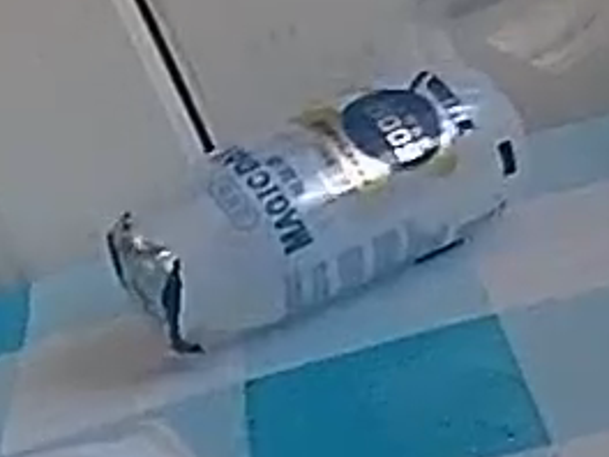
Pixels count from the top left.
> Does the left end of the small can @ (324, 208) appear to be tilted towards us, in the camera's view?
yes
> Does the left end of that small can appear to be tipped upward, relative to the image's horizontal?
no
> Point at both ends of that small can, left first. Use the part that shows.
(133, 305) and (517, 118)
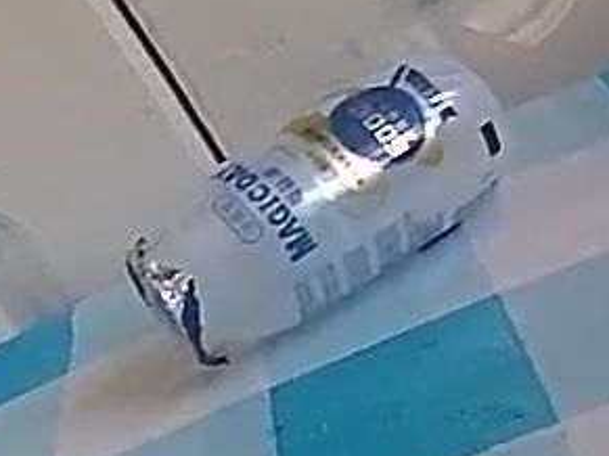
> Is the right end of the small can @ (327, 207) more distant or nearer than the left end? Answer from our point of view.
more distant
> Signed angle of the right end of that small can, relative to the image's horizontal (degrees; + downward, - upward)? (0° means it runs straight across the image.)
-35
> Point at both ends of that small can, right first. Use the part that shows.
(492, 94) and (164, 324)
